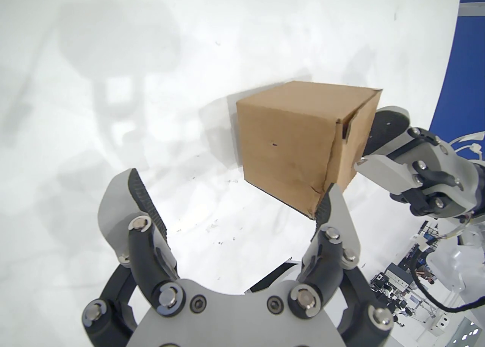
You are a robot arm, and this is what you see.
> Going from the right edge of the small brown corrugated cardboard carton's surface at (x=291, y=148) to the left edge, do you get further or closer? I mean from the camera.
Further
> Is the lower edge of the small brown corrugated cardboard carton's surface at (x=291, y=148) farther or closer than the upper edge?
Farther
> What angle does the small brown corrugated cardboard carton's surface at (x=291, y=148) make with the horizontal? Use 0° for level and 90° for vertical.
74°
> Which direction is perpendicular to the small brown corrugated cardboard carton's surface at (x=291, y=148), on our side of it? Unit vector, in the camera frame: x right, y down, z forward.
x=-0.66, y=0.48, z=-0.57
